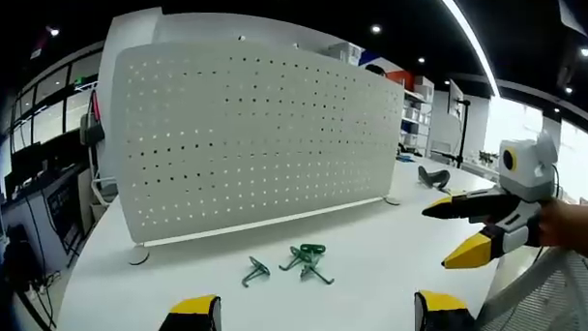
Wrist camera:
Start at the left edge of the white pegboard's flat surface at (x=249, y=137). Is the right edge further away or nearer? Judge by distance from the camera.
further away
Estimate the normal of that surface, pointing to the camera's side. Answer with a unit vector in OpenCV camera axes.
[0.46, 0.23, -0.86]
